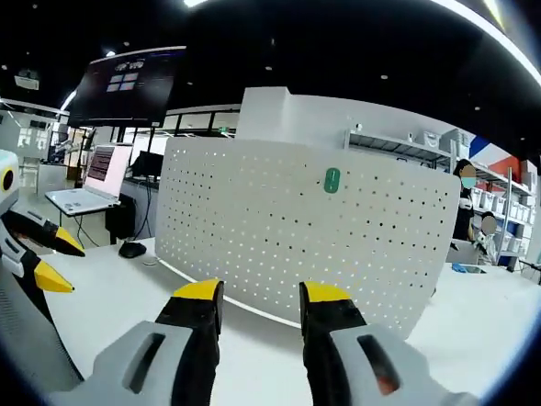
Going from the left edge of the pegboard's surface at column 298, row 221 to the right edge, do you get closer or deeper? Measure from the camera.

Closer.

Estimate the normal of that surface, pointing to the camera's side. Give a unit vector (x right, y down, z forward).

[-0.34, 0.04, -0.94]

